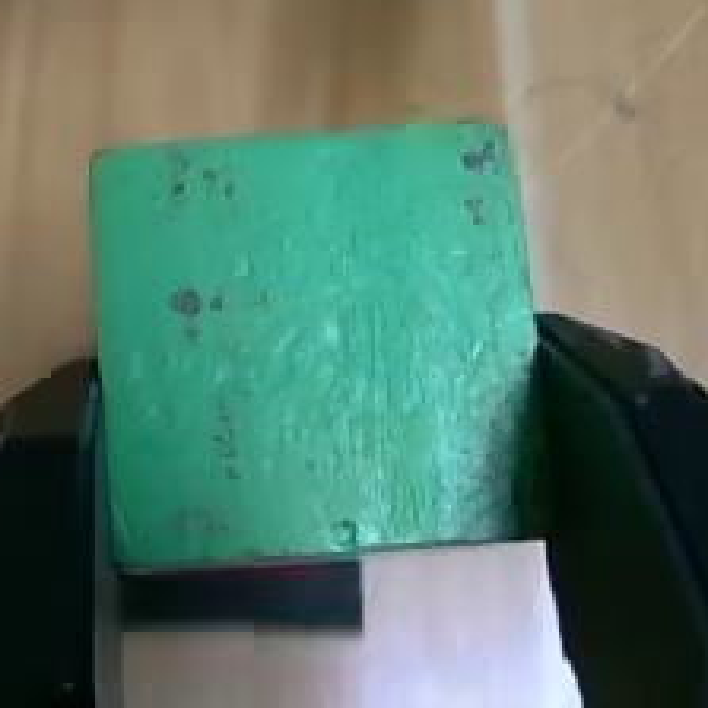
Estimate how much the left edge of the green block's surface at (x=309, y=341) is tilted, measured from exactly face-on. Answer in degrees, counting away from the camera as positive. -4
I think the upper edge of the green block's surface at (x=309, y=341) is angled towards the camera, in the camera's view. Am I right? no
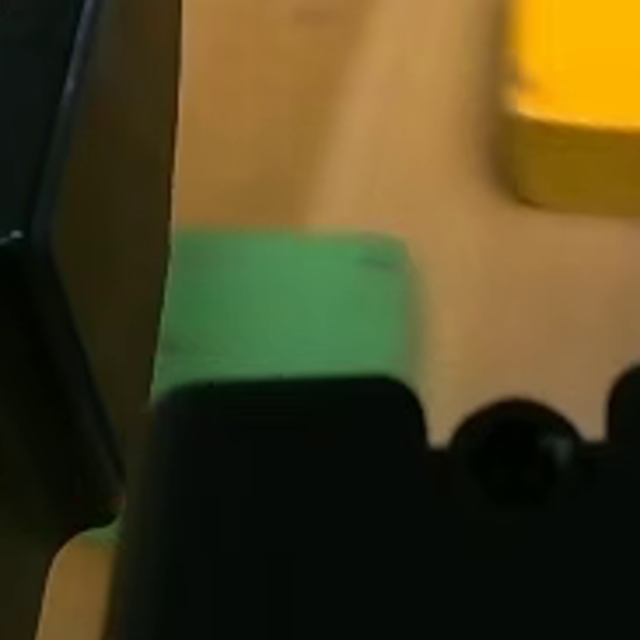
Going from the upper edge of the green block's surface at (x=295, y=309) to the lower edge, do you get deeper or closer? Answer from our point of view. closer
